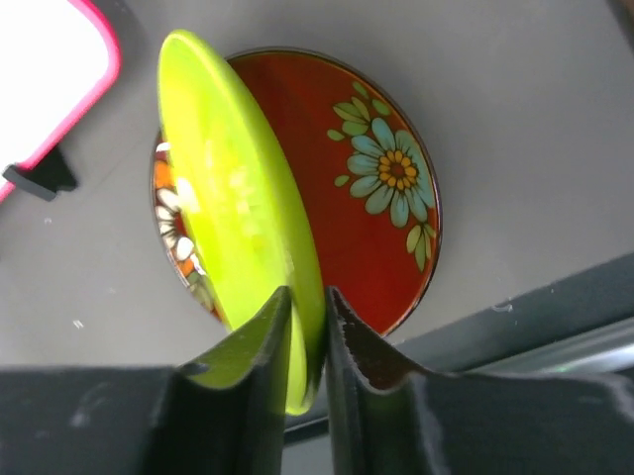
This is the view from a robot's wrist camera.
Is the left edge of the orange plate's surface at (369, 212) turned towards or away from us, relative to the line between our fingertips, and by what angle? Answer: away from us by 23 degrees
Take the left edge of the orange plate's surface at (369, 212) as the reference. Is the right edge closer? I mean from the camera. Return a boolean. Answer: true
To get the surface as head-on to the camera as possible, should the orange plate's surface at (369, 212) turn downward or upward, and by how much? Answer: turn it upward by 17 degrees
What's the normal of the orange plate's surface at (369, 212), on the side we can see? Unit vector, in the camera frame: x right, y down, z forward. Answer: [-0.38, 0.34, -0.86]
